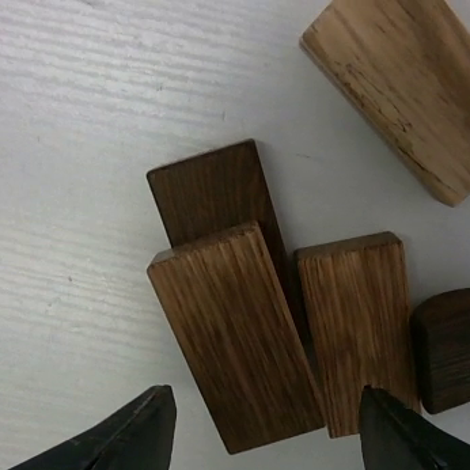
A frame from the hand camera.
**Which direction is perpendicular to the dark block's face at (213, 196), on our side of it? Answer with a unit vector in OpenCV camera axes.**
x=-0.07, y=0.21, z=-0.98

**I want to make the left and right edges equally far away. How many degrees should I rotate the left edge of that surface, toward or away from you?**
turn it toward me by 6°

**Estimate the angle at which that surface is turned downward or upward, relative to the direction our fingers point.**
up by 27°

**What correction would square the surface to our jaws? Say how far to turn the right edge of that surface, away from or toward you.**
0°

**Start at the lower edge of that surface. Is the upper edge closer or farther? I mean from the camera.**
closer

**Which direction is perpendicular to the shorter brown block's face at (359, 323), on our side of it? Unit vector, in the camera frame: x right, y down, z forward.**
x=-0.03, y=0.21, z=-0.98

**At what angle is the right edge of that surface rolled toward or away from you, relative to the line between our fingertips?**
away by 2°

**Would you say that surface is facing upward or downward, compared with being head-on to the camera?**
down

